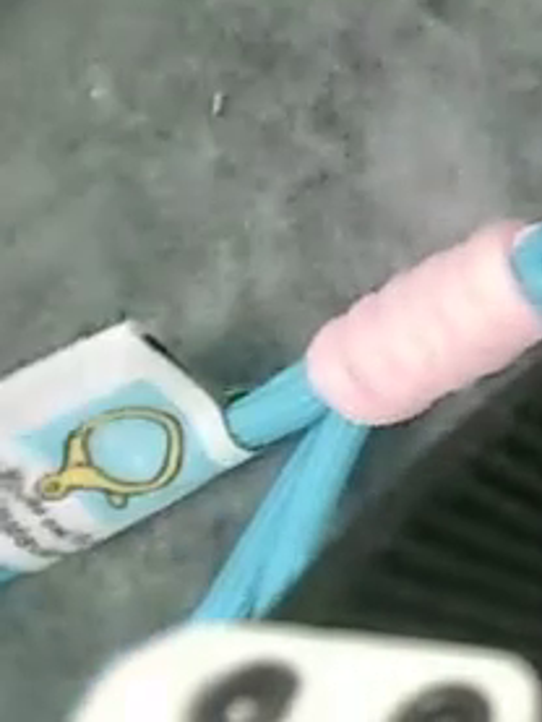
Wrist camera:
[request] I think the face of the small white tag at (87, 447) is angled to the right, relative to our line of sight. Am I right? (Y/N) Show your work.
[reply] Normal (right, down, forward): (-0.13, 0.32, -0.94)
Result: N
